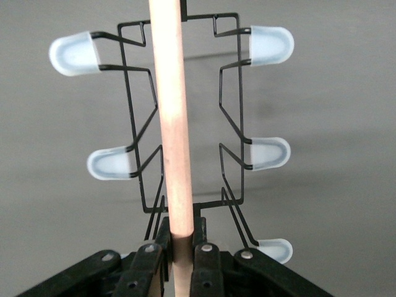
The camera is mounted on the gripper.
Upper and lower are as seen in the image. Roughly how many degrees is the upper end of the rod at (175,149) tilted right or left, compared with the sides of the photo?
left by 4 degrees
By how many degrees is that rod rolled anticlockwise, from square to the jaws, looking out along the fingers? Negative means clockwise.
2
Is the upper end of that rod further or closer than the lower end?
closer
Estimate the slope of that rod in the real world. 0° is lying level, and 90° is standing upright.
1 degree
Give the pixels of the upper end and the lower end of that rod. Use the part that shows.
(164,0) and (187,296)
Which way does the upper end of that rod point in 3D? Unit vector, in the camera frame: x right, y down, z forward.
[-0.05, -0.98, -0.21]
